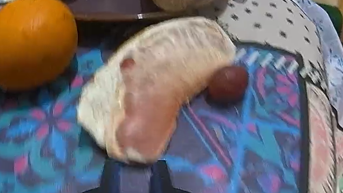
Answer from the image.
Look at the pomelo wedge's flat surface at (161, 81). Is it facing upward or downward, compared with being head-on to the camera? Up
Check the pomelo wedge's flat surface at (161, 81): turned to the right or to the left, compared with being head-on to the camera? Right
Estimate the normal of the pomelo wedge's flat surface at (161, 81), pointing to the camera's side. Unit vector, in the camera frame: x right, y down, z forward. x=0.34, y=-0.35, z=-0.87
